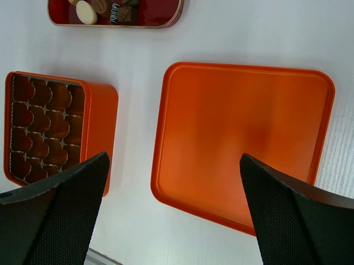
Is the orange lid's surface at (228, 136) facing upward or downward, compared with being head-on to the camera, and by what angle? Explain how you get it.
Normal (right, down, forward): x=-0.43, y=0.08, z=-0.90
Result: Downward by 6 deg.
